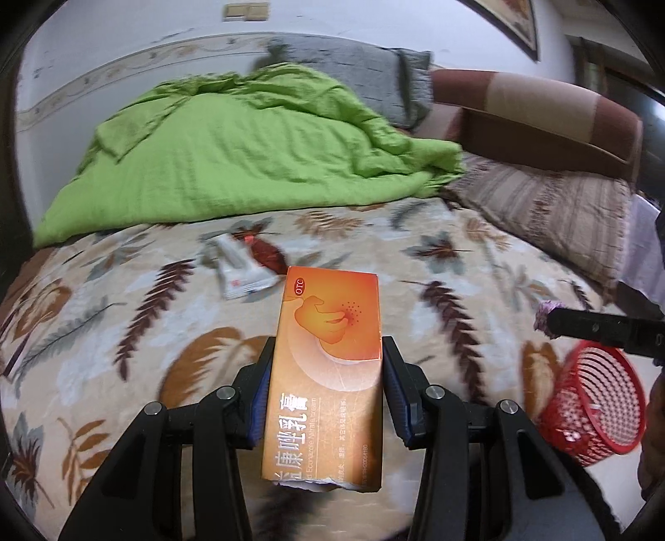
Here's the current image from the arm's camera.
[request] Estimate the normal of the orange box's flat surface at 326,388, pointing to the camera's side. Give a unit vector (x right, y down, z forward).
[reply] (0.16, -0.61, -0.77)
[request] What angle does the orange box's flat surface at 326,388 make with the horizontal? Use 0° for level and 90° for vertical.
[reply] 19°
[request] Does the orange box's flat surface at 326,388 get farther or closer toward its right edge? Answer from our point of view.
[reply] farther
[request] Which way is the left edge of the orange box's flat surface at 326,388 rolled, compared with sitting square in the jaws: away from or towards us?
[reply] towards
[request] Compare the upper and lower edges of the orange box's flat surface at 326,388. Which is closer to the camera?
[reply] lower
